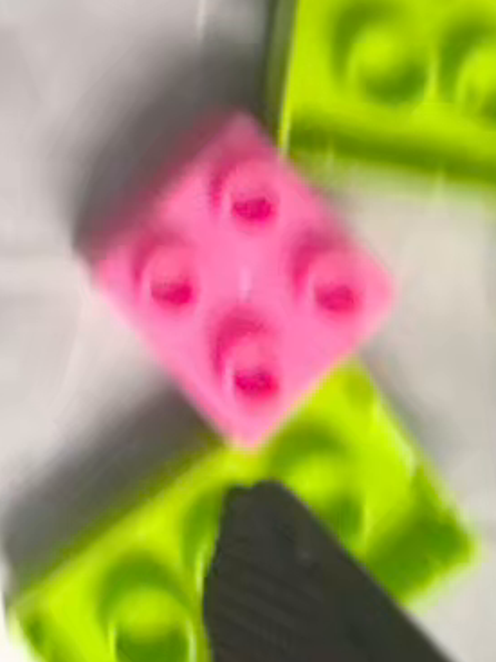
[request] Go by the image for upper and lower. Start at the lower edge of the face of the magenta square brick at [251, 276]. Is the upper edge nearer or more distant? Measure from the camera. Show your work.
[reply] Normal (right, down, forward): [0.23, 0.25, -0.94]
Result: Nearer.
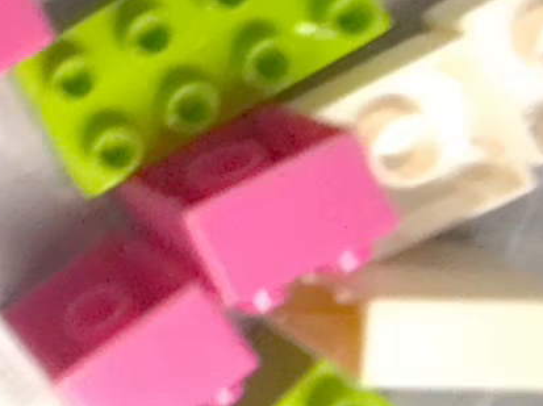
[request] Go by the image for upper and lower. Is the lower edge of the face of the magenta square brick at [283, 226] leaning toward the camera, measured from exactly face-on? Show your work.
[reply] Normal (right, down, forward): [0.49, 0.24, -0.84]
Result: No.
